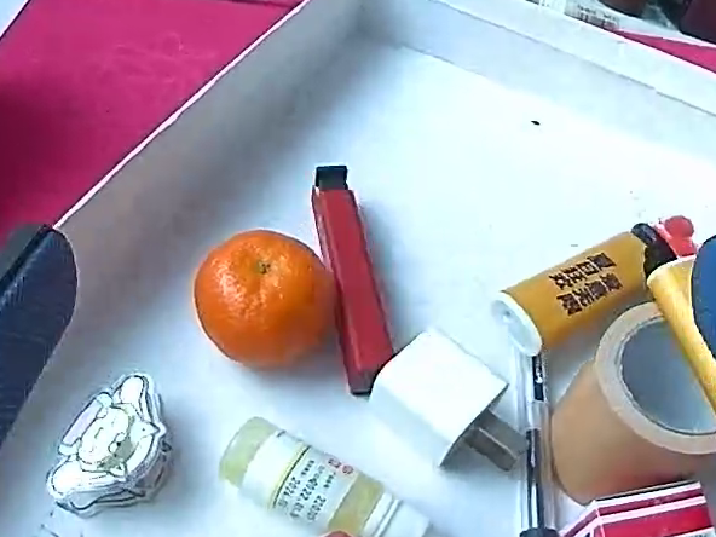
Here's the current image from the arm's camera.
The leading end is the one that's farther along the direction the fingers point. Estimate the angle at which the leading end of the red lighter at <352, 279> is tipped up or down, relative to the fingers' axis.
23° up
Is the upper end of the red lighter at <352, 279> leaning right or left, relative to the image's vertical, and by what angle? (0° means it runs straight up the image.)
13° left
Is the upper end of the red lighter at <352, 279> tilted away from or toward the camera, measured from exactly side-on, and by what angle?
34° away
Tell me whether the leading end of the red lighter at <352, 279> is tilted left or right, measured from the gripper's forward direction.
left
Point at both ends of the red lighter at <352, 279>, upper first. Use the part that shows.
<326, 165> and <380, 392>
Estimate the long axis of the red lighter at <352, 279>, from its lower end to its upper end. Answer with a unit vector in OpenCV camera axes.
x=-0.19, y=-0.81, z=0.55
